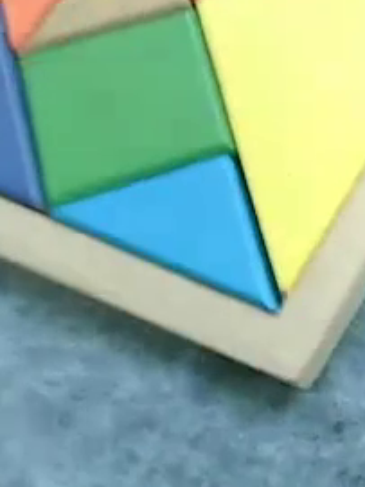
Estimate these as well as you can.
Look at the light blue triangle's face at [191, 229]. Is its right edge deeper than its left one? no
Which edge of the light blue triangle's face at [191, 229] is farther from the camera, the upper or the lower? upper
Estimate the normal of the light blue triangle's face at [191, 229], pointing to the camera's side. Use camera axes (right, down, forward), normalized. [-0.40, -0.37, -0.84]
